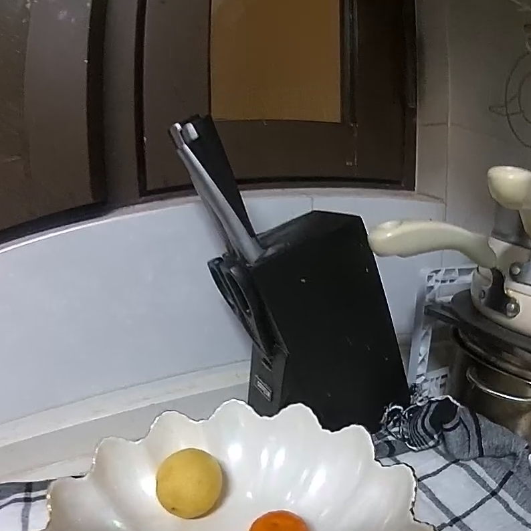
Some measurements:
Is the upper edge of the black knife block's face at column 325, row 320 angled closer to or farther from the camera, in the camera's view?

closer to the camera

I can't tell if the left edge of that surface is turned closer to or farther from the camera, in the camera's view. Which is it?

closer to the camera

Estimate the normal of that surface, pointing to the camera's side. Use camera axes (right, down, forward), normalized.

[0.34, 0.12, -0.93]

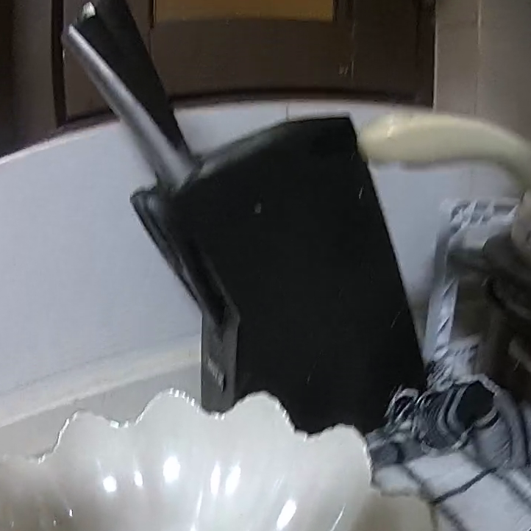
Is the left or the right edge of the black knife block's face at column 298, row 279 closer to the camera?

the left edge

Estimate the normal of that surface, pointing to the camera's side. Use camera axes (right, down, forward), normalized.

[0.34, 0.20, -0.92]

